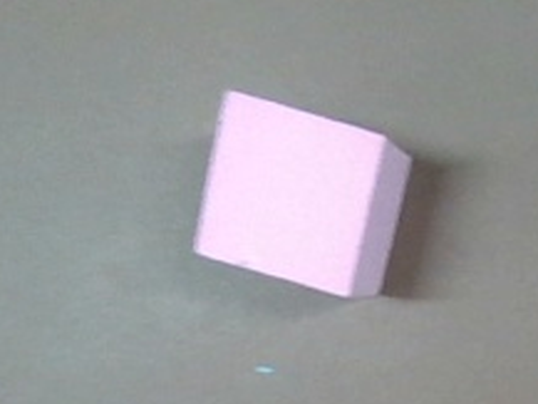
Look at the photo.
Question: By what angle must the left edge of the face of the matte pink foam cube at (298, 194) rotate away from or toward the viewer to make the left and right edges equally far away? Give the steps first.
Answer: Normal (right, down, forward): x=-0.30, y=-0.10, z=-0.95
Result: Turn it toward the viewer by 16 degrees.

